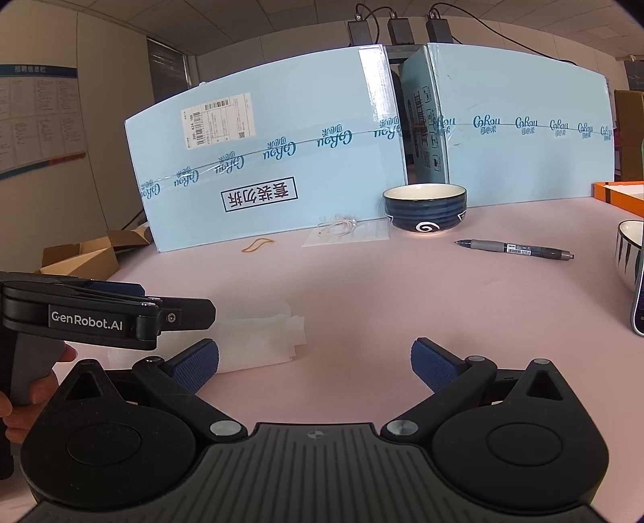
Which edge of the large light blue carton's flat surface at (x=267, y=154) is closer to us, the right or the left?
The right edge
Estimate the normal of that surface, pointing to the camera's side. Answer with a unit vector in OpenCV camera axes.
[-0.10, 0.40, -0.91]
